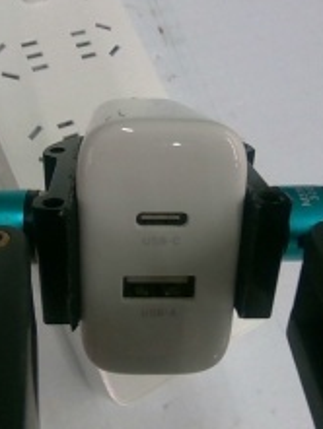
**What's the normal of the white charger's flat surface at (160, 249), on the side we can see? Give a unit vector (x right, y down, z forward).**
x=0.10, y=0.29, z=-0.95

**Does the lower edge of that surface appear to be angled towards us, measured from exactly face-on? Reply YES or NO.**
NO

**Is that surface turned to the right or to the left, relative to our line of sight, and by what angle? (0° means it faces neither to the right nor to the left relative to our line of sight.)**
to the right by 6°

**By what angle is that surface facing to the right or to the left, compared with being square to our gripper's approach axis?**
to the left by 1°

